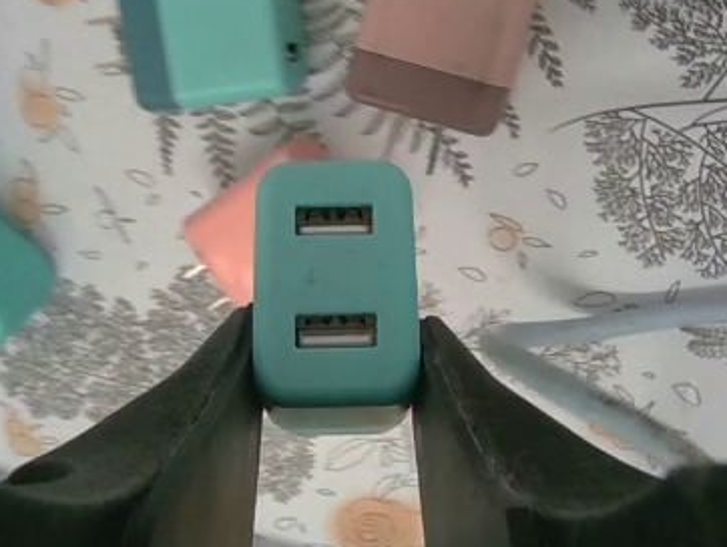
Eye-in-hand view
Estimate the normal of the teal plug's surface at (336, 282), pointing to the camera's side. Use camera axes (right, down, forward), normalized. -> [-0.01, -0.24, -0.97]
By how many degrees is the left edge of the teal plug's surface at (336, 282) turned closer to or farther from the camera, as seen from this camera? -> Farther from the camera by 2°
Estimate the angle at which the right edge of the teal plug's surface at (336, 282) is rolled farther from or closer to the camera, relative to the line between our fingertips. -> Closer to the camera by 1°
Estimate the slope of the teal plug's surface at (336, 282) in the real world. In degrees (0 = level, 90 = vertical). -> 36°
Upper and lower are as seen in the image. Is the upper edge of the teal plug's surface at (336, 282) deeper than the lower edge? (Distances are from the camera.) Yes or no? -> Yes
